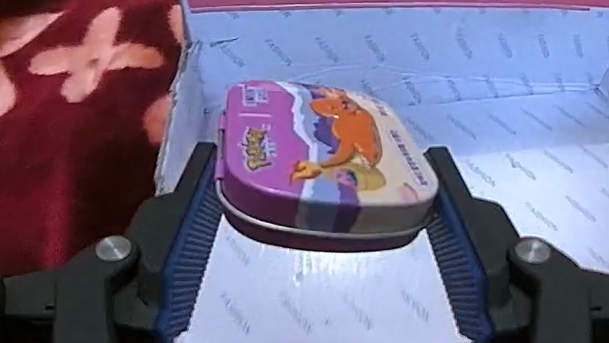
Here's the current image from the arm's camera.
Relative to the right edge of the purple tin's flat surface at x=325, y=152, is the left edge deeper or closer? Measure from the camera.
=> Closer.
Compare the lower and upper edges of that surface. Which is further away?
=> The upper edge.
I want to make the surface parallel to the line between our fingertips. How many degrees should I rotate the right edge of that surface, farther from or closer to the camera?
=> Turn it closer to the camera by 8°.
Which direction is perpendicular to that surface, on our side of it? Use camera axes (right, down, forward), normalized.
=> [0.13, -0.77, -0.63]
